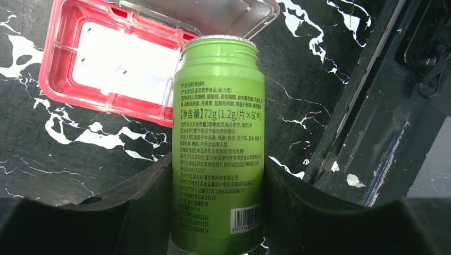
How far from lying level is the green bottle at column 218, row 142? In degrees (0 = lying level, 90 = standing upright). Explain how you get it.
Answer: Ends: upper column 221, row 35; lower column 216, row 254
Axis, lower to upper (right, down, forward): [0.02, -1.00, 0.04]
Up: [0.30, 0.17, -0.94]
Result: 12°
